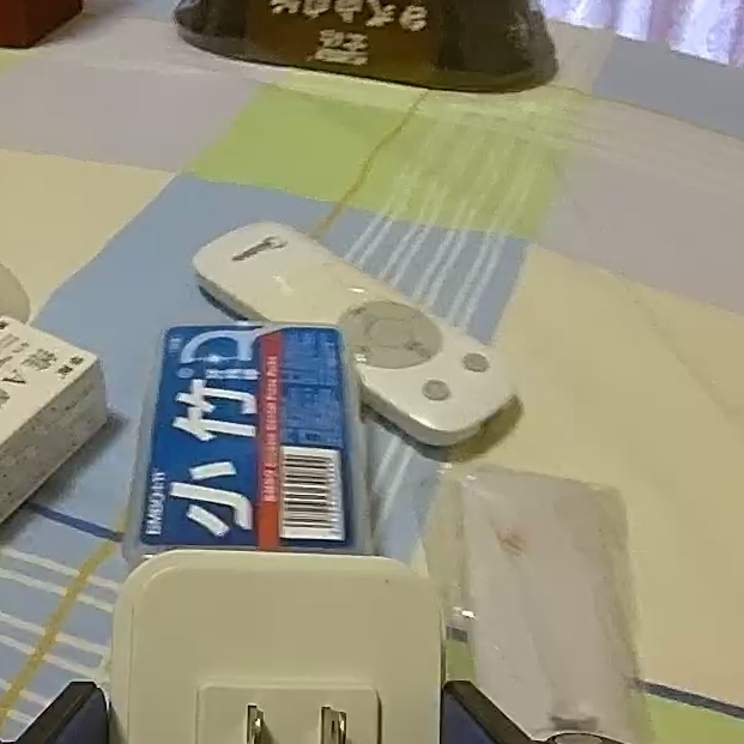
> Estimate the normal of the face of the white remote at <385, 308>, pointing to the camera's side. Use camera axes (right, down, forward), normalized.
[0.05, -0.72, -0.69]
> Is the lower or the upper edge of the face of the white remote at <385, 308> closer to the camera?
the lower edge
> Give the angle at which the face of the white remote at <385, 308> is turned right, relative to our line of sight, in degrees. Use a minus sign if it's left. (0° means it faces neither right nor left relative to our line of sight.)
5
